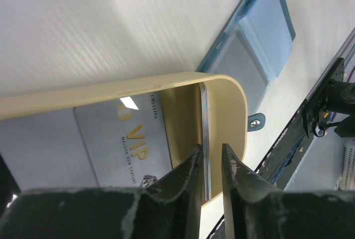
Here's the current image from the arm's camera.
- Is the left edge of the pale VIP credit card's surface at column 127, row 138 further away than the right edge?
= No.
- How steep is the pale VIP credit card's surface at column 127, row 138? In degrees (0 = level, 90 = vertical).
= 1 degree.
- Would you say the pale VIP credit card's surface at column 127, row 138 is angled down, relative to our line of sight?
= Yes.
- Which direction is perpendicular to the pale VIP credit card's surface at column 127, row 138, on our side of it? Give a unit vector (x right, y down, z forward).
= [0.60, 0.20, -0.77]
